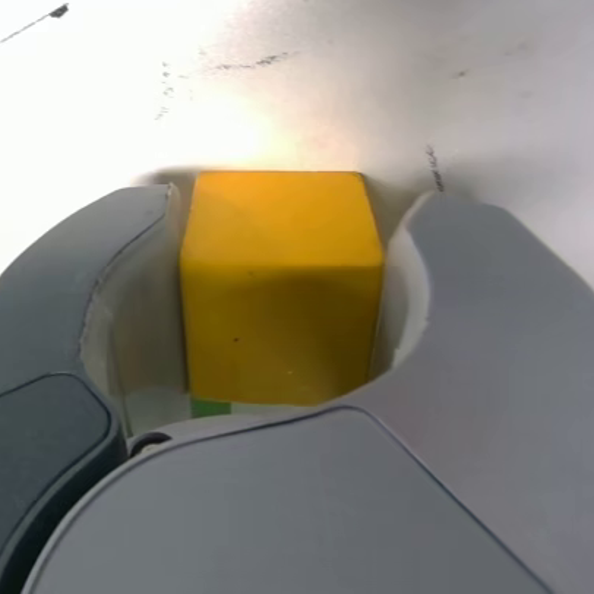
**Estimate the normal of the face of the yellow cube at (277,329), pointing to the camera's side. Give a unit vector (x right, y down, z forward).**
[0.02, 0.55, -0.84]

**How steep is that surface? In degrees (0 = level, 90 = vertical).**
5°

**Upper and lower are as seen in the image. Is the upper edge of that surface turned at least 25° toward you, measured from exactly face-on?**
yes

